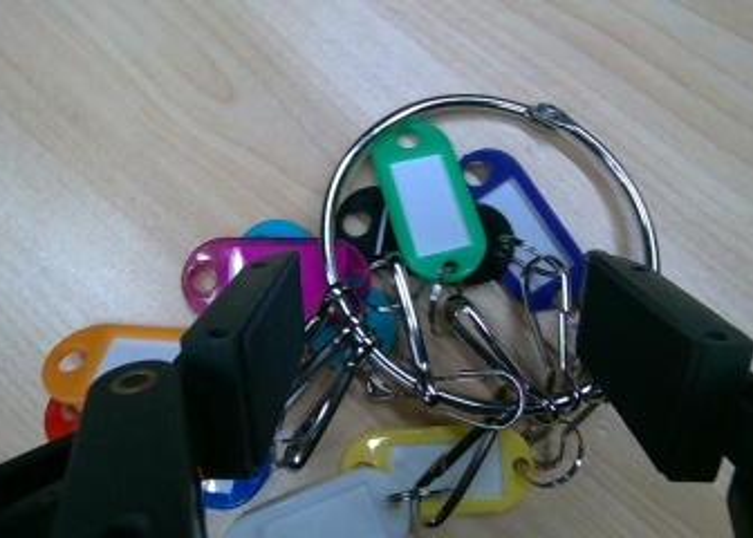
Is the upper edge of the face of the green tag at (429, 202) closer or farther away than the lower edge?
Farther away.
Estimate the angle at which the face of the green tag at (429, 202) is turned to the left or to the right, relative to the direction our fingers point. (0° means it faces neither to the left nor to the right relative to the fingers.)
3 degrees right.
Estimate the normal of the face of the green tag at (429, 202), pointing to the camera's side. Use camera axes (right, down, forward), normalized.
(0.00, -0.36, -0.93)
